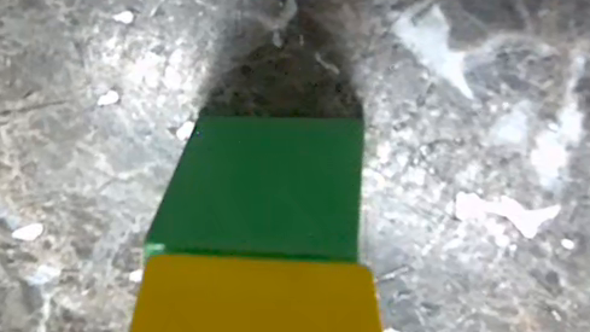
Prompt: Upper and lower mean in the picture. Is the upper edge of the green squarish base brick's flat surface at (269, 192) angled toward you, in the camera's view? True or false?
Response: false

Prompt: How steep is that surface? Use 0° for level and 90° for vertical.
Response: 87°

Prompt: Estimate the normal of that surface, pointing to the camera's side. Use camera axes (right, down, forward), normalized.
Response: (0.02, -0.83, -0.56)

